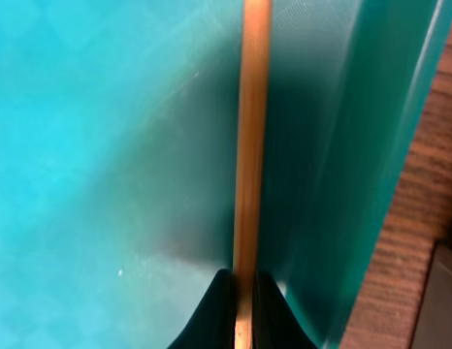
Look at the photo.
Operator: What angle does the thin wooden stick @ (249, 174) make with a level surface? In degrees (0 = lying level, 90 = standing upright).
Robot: 7°.
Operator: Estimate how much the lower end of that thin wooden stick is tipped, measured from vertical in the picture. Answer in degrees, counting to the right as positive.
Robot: -3
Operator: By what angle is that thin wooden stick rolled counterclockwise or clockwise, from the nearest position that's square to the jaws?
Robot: 2° CW.
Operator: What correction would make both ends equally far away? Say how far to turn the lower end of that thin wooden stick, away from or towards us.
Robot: Turn it 12° towards us.
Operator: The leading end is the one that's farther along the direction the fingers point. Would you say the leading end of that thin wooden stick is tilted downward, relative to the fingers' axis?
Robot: No.
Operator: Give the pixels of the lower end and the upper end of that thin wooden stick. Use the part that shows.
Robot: (241, 348) and (257, 0)
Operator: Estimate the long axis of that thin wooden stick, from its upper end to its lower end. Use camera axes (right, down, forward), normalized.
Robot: [-0.03, 0.99, 0.16]
